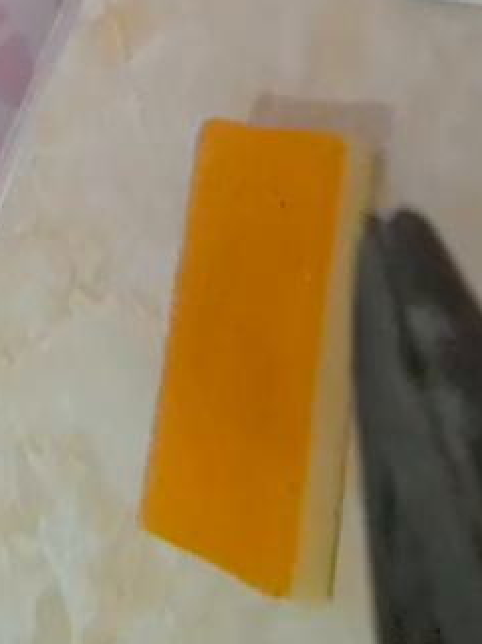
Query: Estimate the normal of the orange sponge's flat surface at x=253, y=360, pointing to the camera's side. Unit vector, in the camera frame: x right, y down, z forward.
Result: x=-0.72, y=-0.12, z=-0.69
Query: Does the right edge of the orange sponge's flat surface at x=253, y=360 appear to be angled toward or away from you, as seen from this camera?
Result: Toward me
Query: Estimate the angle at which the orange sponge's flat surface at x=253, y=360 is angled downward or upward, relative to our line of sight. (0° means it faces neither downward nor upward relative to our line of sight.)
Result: 8° upward
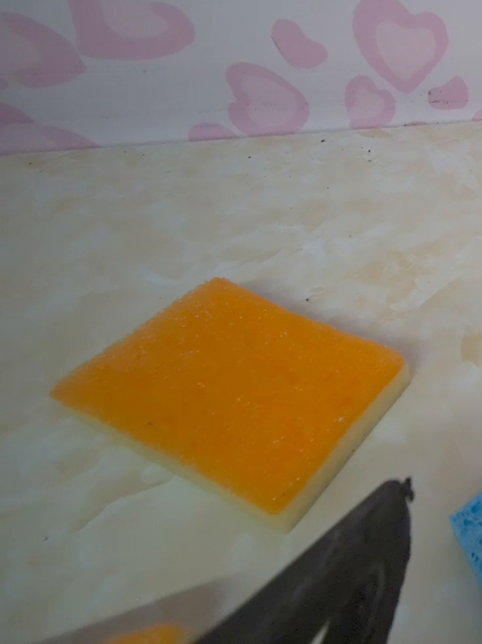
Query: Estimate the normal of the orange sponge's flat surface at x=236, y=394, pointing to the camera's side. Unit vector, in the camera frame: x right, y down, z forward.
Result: x=-0.42, y=-0.63, z=-0.66
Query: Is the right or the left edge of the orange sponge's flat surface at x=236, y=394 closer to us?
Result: The right edge
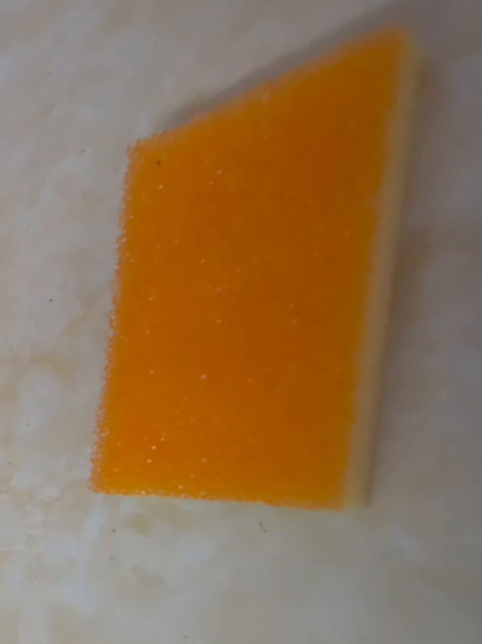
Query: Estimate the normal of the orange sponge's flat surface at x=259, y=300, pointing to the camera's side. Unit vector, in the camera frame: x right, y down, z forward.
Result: x=-0.37, y=-0.27, z=-0.89
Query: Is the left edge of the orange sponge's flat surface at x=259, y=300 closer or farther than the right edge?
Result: Farther
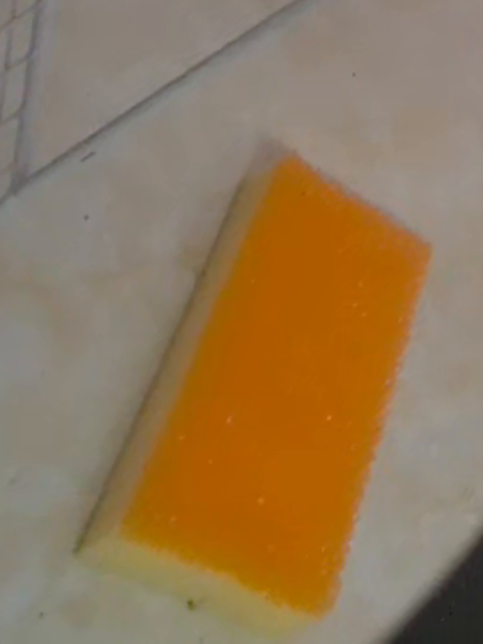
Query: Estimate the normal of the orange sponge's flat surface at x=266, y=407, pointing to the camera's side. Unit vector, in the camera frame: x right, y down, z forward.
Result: x=0.58, y=-0.31, z=-0.75
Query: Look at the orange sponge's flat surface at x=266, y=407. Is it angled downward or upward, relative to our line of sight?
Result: Upward
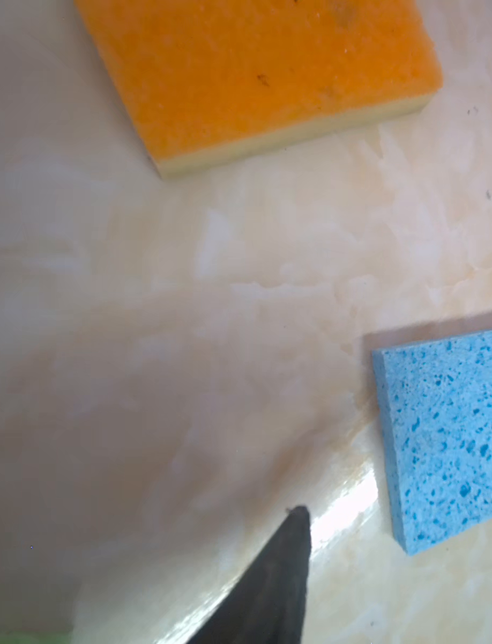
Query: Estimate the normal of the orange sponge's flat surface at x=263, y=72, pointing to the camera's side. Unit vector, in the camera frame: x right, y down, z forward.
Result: x=0.03, y=-0.05, z=-1.00
